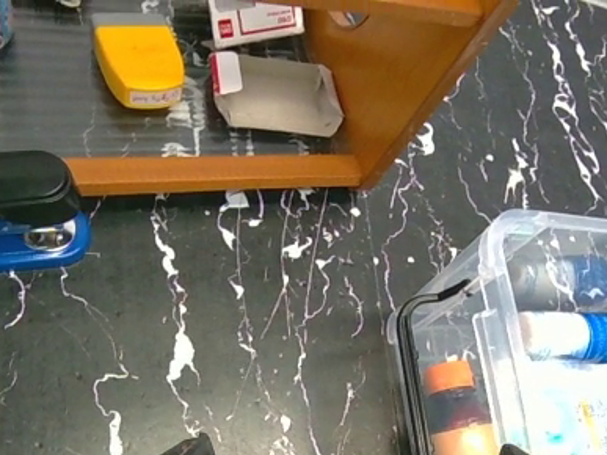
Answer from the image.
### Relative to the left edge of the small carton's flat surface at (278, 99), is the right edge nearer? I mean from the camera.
No.

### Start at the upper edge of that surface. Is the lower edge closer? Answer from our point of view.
Yes.

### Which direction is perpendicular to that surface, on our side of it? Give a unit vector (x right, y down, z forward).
x=0.35, y=-0.37, z=-0.86

